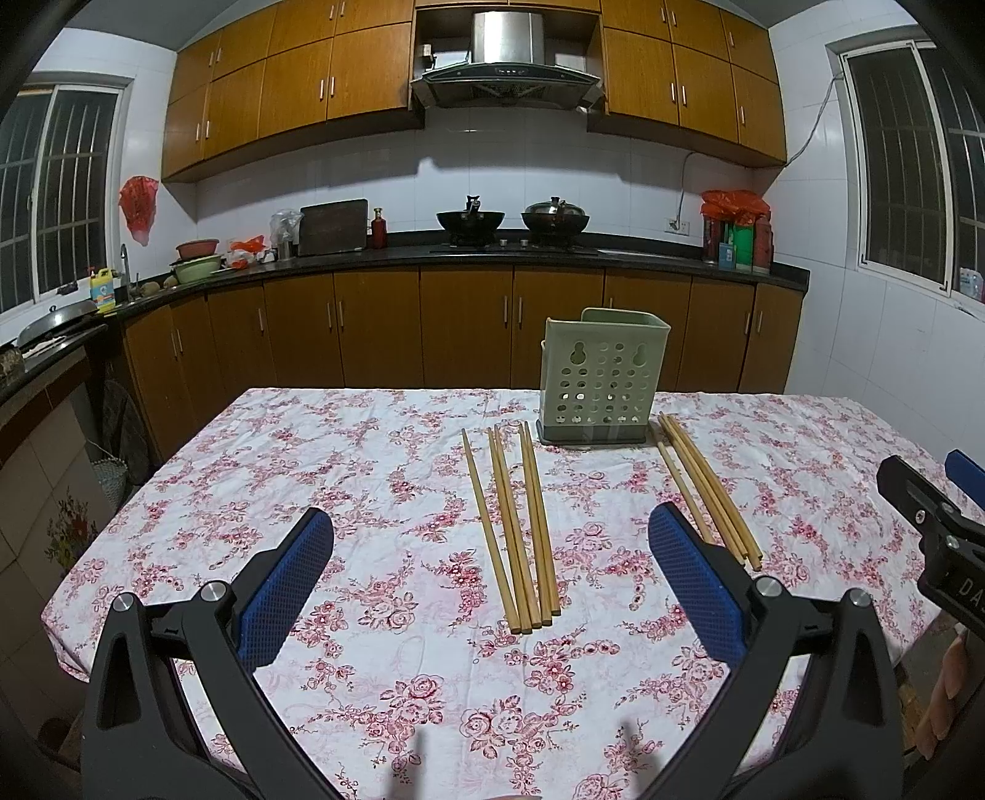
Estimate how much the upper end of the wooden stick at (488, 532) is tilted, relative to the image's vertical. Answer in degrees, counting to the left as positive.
15
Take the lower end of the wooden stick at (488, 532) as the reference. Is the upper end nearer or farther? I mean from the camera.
farther
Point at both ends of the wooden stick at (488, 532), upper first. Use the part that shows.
(462, 429) and (516, 633)
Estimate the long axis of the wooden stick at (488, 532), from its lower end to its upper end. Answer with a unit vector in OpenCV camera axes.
[-0.19, -0.42, 0.89]
